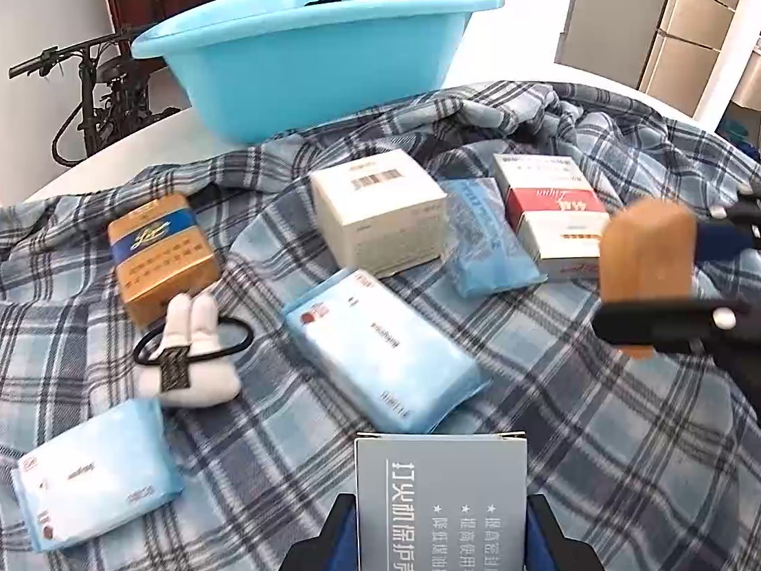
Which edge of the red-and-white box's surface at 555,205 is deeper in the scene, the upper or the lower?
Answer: The upper edge
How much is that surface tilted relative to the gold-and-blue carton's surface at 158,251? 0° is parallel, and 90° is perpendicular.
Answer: 7 degrees
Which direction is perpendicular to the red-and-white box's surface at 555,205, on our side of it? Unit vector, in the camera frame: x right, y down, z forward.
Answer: (-0.04, -0.62, -0.78)
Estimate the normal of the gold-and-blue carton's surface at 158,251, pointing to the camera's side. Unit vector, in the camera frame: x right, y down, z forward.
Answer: (0.04, -0.70, -0.72)
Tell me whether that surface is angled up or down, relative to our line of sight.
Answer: Up
